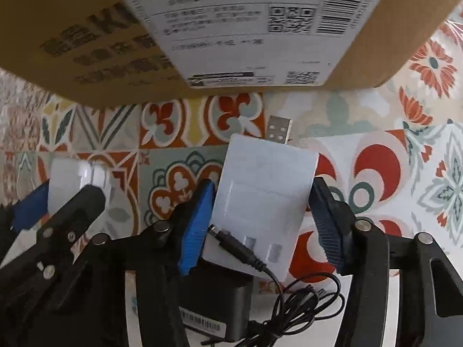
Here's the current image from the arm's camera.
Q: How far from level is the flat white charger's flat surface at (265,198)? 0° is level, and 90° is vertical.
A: 3°
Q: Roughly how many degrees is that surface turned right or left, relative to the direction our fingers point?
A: 4° left
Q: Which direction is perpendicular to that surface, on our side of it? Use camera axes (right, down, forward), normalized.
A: x=-0.19, y=0.03, z=-0.98
